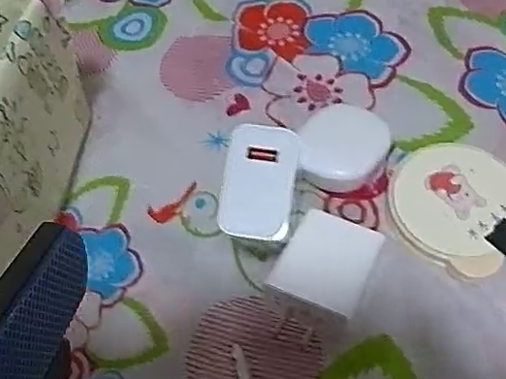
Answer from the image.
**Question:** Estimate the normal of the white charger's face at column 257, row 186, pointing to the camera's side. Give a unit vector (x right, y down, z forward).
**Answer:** [-0.09, -0.21, -0.97]

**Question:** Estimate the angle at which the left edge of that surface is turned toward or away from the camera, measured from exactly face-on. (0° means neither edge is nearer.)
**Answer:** away from the camera by 5 degrees

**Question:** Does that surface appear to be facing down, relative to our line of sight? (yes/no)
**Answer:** no

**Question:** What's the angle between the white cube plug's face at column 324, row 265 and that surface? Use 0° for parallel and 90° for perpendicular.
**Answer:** 25 degrees

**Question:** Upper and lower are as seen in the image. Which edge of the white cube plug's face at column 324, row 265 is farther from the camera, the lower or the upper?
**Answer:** the upper edge

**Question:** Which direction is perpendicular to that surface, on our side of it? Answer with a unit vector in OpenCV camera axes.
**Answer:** [-0.02, -0.59, -0.80]

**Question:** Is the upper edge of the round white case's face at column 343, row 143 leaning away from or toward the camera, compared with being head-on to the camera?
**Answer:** away from the camera

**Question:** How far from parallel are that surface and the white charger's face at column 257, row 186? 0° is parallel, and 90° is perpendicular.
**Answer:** 23 degrees

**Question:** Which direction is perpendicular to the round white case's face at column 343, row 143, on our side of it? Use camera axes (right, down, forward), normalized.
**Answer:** [-0.04, -0.57, -0.82]

